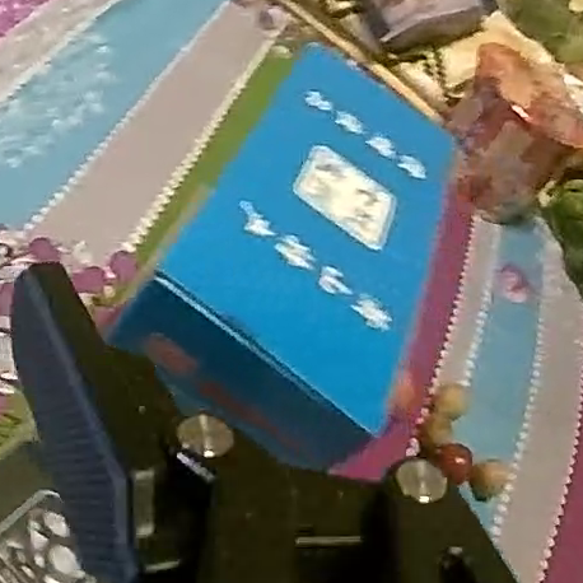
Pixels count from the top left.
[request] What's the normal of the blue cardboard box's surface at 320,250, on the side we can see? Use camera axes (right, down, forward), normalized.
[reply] [0.51, -0.58, -0.64]
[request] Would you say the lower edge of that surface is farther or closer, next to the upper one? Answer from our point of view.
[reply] Closer
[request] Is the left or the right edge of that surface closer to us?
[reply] The left edge
